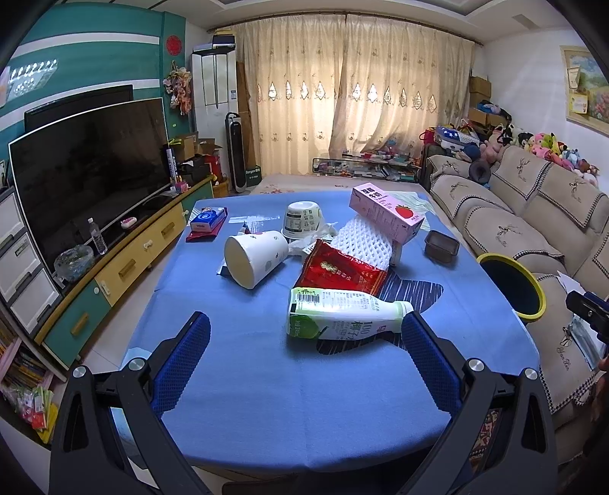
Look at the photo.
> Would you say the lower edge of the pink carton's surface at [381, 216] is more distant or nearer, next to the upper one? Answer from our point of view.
More distant
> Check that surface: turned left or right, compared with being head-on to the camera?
Left
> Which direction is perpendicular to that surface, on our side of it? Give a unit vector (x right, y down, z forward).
x=-0.78, y=0.33, z=-0.53
